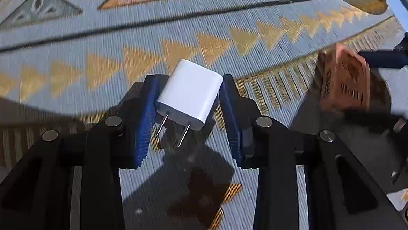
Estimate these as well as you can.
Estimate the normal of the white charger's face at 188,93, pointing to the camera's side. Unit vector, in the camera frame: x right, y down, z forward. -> (0.16, -0.19, -0.97)
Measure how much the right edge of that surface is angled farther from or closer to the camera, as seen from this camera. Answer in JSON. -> {"direction": "farther", "degrees": 5}
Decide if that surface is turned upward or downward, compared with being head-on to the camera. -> up
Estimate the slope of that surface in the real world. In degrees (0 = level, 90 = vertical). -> 4 degrees
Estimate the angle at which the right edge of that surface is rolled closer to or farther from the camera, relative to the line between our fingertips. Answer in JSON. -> {"direction": "farther", "degrees": 4}
